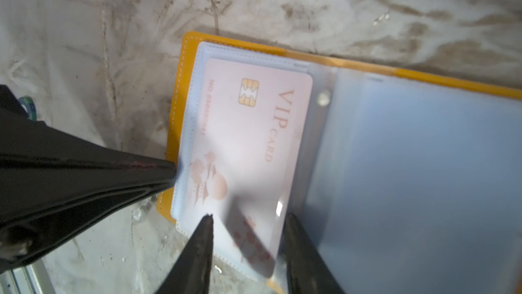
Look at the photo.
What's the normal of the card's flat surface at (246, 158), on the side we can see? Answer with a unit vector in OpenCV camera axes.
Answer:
[-0.37, 0.15, -0.92]
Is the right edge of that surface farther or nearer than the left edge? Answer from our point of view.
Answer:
Nearer.
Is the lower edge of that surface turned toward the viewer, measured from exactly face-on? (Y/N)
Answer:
N
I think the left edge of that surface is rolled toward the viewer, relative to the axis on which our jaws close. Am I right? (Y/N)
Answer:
N
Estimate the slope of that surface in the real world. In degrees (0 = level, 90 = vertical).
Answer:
1 deg.
